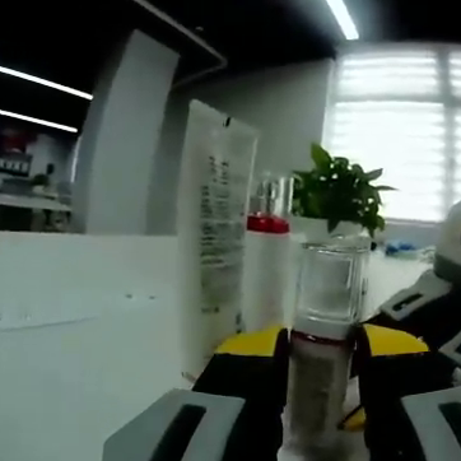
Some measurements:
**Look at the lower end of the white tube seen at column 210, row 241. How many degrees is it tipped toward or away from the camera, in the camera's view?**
Away by 4 degrees.

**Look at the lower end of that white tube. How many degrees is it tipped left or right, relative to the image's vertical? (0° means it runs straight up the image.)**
Left by 3 degrees.

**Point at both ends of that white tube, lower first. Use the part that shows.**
column 212, row 378 and column 227, row 104

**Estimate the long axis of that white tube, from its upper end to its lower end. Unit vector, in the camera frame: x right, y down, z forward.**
[-0.07, 1.00, 0.01]

